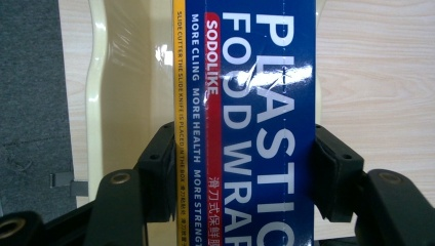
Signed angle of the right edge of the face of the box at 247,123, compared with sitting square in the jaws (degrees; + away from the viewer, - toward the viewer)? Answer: 4
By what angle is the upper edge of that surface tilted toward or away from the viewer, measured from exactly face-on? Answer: 2 degrees toward.
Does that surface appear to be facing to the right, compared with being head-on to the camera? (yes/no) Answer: Yes.
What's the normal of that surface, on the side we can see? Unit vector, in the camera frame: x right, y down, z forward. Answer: [0.08, 0.04, -1.00]
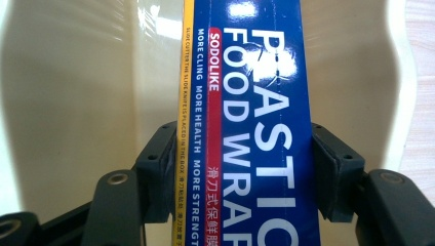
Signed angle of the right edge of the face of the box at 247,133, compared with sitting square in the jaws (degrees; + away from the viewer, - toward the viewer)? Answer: 3
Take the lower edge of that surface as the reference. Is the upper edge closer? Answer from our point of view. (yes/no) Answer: No.
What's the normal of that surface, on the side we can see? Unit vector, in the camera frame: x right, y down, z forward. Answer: [0.05, -0.20, -0.98]
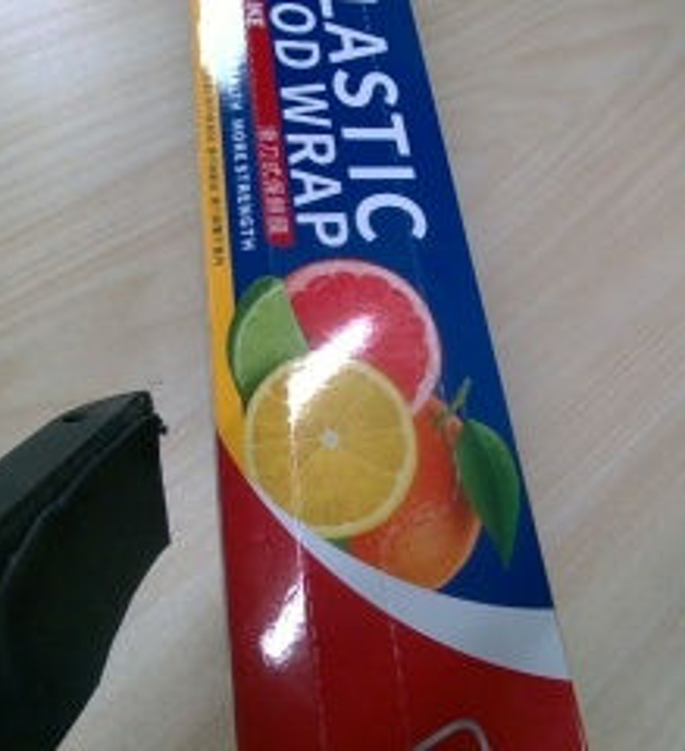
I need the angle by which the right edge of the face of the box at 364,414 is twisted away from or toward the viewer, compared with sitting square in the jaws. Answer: 8 degrees away.
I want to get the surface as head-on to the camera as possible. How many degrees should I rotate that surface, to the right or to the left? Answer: Turn it 6 degrees left.
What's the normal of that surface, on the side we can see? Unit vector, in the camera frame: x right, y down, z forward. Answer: [0.06, -0.38, -0.92]
